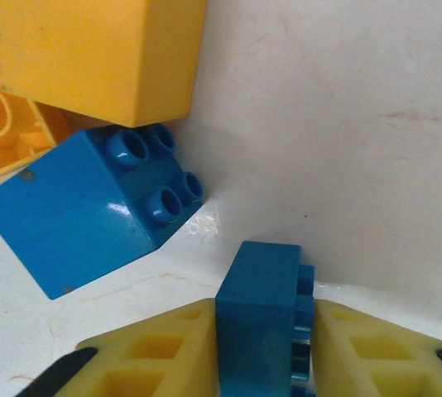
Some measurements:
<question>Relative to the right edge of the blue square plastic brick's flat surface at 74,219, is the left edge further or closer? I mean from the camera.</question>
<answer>Further.</answer>
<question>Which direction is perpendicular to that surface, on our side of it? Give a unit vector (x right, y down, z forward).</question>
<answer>[-0.28, 0.31, -0.91]</answer>
